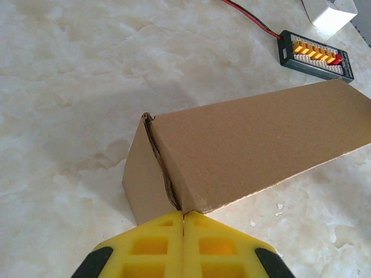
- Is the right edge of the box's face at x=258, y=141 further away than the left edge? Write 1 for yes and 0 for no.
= 1
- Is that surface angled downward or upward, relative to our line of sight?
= up
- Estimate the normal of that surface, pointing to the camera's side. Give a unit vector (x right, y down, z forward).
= [0.21, -0.60, -0.77]
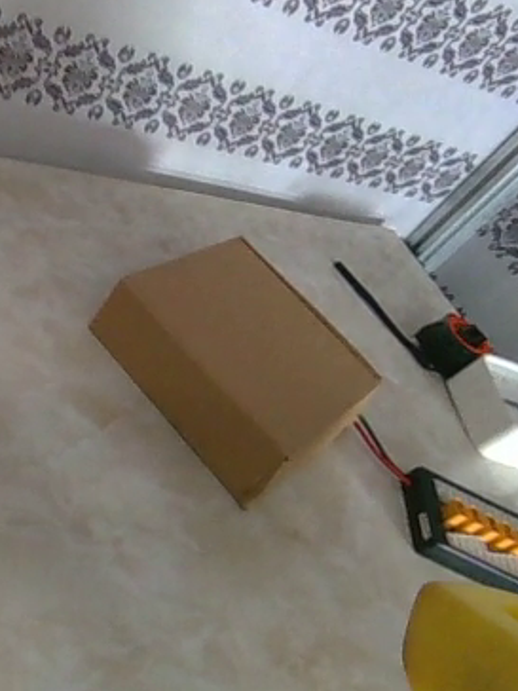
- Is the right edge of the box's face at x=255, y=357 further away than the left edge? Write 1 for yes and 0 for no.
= 1
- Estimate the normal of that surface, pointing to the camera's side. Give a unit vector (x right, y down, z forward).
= [0.58, -0.62, -0.54]
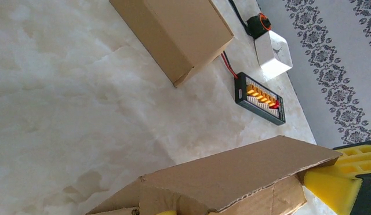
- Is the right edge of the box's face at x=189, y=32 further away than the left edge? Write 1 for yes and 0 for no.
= 1
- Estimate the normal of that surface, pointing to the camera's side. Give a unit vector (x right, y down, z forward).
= [0.59, -0.39, -0.71]
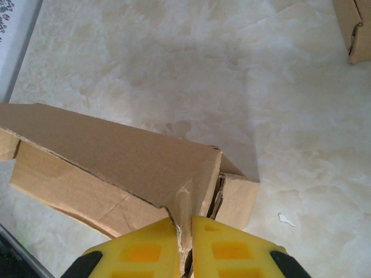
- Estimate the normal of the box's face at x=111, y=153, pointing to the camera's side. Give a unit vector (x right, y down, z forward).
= [0.04, -0.91, -0.42]
